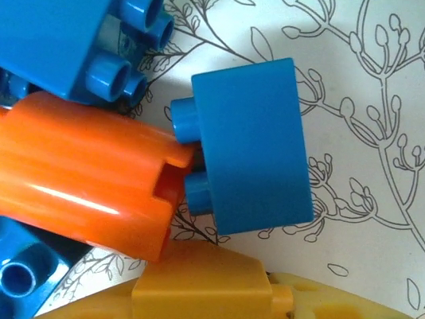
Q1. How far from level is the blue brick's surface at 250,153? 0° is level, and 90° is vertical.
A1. 1 degree

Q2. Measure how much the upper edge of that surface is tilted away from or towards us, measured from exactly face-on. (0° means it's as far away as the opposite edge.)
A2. 3 degrees towards

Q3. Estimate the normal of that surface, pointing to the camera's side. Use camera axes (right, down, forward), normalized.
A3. [-0.01, 0.07, -1.00]

